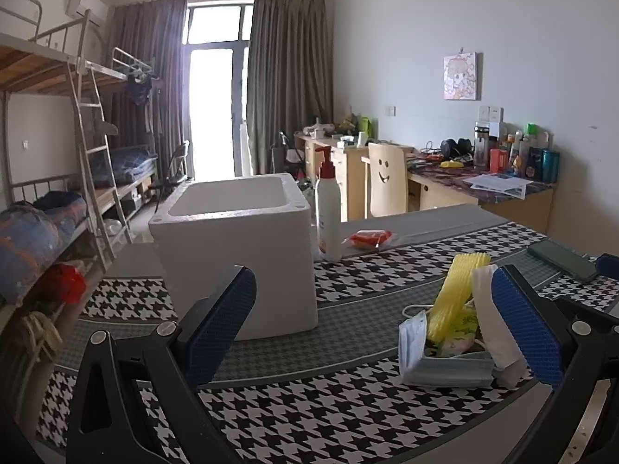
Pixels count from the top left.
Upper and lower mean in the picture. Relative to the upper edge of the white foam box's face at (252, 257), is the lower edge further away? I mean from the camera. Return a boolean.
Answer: true
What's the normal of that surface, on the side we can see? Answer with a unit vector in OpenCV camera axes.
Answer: x=0.20, y=0.39, z=-0.90
